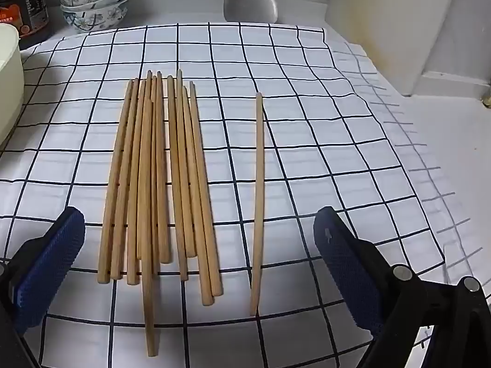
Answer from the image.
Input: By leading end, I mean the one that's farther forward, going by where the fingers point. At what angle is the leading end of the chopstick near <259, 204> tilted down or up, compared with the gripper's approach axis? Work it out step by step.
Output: Ends: upper <259, 92>; lower <253, 315>
Axis, lower to upper (right, down, forward): [0.04, -0.80, 0.59]
Fingers: [-0.15, -0.41, 0.90]
Result: up by 30 deg
